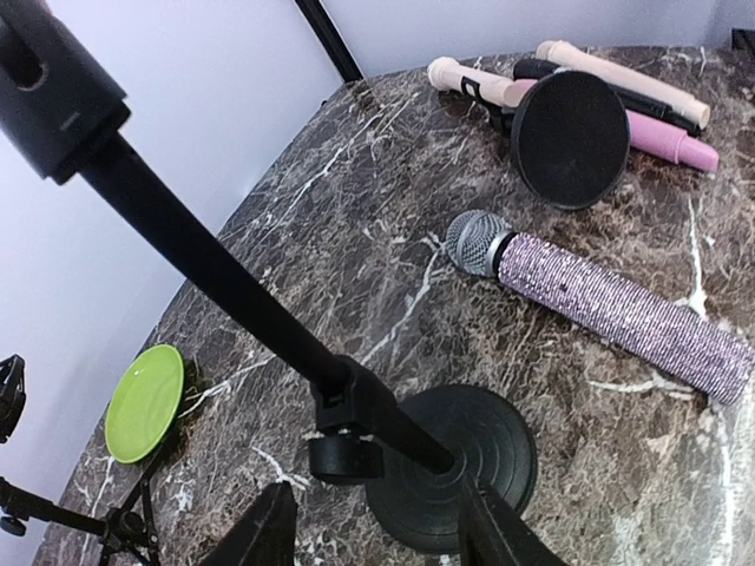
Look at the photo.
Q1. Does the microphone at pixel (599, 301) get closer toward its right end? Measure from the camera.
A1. Yes.

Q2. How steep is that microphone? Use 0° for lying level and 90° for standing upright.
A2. 2°.

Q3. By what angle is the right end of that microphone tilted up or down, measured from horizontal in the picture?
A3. Down by 28°.

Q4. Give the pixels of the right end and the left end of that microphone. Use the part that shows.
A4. (746, 384) and (448, 228)

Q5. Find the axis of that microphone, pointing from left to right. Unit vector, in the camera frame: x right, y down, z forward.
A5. [0.62, 0.41, -0.67]

